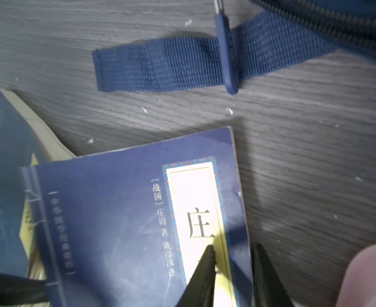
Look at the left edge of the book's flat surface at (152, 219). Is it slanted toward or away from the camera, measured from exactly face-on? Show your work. Normal (right, down, forward): (-0.45, 0.05, -0.89)
Result: Away from the camera.
